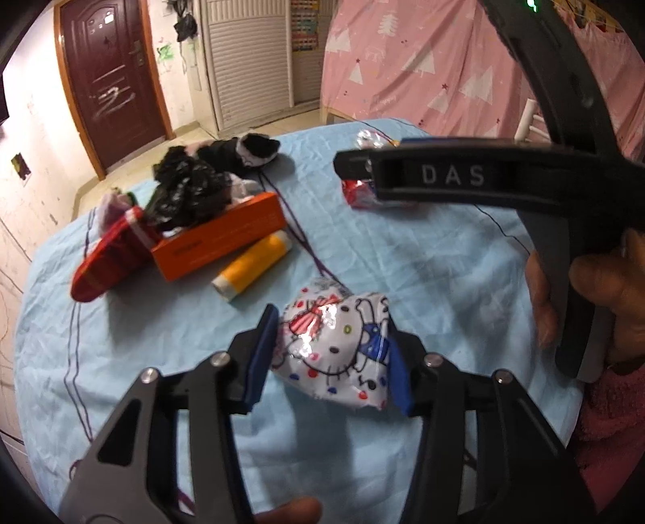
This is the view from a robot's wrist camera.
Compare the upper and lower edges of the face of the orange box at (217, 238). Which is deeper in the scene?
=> the lower edge
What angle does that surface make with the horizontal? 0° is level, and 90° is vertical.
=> 59°
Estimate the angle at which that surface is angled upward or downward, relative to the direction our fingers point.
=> downward by 1°
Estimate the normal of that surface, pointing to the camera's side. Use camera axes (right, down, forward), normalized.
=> [0.46, 0.28, -0.84]
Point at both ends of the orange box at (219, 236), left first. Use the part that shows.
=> (159, 269) and (281, 206)
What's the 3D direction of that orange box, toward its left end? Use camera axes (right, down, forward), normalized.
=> [-0.83, 0.46, -0.31]
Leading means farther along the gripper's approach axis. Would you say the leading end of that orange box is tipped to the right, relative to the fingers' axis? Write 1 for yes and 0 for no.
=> 1
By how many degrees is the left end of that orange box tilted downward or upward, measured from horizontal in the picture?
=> downward by 27°
